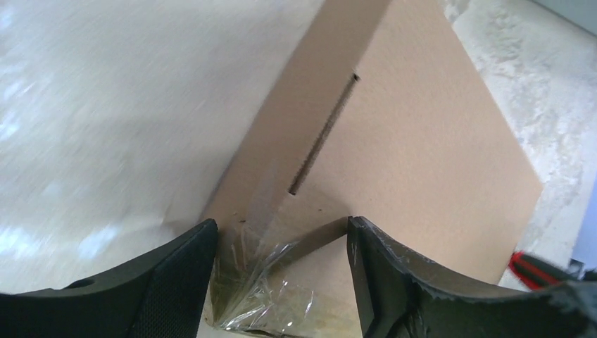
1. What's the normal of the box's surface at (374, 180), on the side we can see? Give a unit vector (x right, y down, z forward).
[0.53, 0.18, -0.83]
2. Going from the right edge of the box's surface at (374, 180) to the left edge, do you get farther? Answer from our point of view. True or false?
False.
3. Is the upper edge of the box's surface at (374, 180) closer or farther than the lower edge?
Closer.
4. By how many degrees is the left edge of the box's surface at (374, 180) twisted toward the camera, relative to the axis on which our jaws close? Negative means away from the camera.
32
